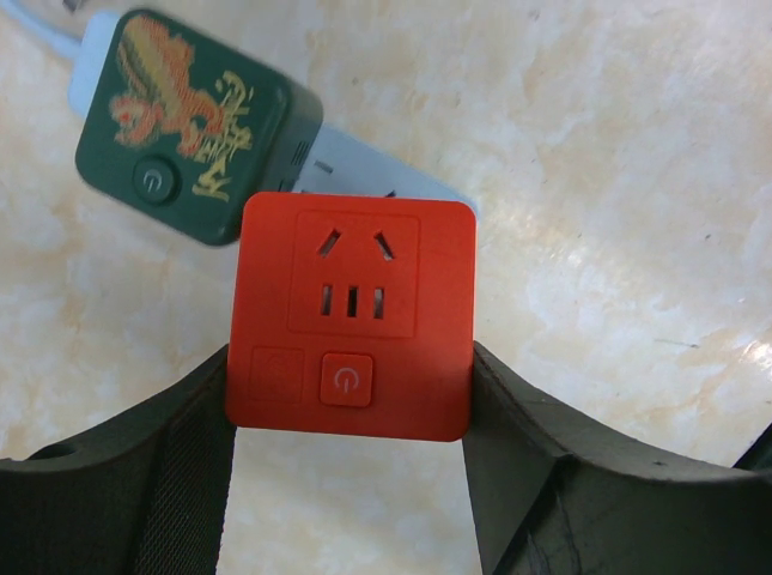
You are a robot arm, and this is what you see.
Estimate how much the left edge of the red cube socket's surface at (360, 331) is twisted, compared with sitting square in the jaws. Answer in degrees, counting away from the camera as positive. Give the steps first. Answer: Normal (right, down, forward): [0.04, -0.18, -0.98]
Line between the fingertips: [1.00, 0.00, 0.06]
Result: 1
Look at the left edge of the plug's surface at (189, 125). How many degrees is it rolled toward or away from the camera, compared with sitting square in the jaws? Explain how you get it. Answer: Normal (right, down, forward): [-0.06, 0.24, -0.97]
Line between the fingertips: [1.00, 0.00, 0.06]
Result: 7 degrees away from the camera
